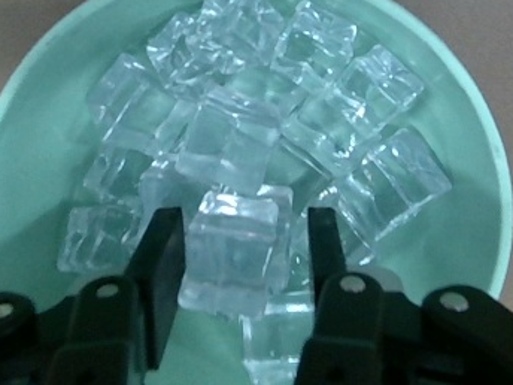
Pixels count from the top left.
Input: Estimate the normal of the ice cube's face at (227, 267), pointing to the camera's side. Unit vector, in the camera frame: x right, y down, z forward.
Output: (-0.07, 0.22, -0.97)
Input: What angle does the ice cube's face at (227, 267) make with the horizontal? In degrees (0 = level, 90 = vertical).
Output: 11 degrees
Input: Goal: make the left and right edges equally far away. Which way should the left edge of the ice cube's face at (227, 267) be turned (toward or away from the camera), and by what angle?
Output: turn it 7 degrees toward the camera
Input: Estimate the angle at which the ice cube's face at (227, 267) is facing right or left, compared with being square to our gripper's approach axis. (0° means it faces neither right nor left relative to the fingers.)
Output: 2 degrees left
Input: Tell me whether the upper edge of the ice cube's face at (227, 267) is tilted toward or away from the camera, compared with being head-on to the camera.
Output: toward the camera
